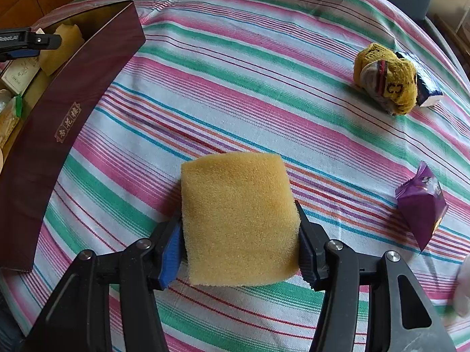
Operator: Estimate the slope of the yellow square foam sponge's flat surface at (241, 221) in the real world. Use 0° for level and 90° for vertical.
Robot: 6 deg.
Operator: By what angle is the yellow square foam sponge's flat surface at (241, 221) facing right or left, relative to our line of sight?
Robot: 2 deg left.
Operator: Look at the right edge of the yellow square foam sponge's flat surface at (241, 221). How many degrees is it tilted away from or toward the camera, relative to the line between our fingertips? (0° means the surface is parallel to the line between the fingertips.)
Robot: 3 deg toward.
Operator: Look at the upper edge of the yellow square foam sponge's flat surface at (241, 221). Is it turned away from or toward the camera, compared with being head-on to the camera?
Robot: Away.
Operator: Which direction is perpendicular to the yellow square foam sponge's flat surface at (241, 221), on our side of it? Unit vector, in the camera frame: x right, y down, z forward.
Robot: (-0.06, -0.36, -0.93)
